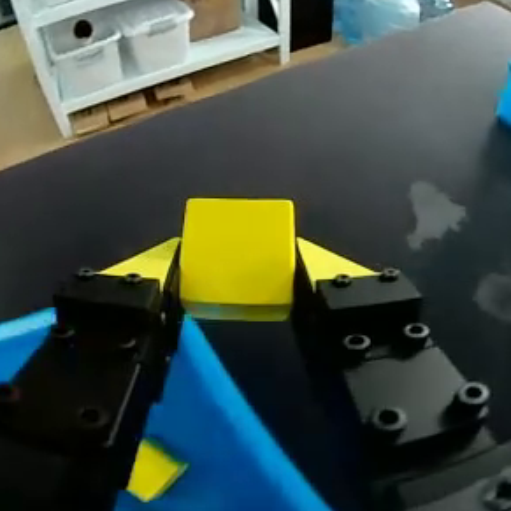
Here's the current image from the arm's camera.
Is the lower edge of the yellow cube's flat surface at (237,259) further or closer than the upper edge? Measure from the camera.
closer

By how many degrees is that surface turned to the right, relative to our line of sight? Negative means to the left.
-3

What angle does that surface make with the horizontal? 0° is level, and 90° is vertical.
14 degrees

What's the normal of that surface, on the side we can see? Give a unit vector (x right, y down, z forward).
[-0.01, -0.26, -0.97]

